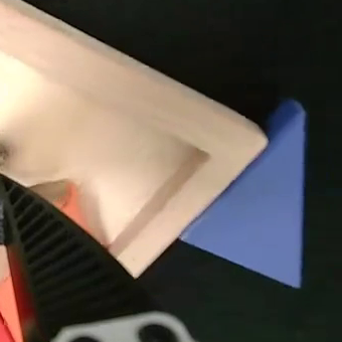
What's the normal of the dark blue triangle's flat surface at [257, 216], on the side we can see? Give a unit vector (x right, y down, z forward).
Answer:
(0.25, 0.58, -0.78)
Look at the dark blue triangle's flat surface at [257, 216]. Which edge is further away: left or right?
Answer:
Right.
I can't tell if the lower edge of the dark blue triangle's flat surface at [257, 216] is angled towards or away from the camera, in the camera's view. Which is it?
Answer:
Away.
